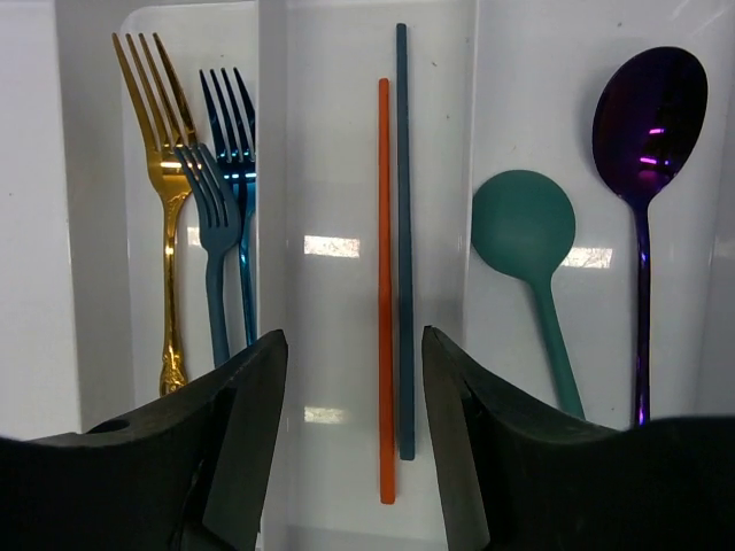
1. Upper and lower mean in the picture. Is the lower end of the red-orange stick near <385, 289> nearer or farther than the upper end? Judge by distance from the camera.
Farther
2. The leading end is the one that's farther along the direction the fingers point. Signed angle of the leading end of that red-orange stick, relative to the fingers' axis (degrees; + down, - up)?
-45
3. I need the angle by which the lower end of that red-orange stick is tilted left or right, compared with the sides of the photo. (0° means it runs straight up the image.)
1° right
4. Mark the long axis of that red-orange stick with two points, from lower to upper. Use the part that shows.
<388, 504> and <382, 78>
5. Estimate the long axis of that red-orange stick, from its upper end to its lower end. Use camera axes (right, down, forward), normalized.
(0.02, 1.00, 0.09)
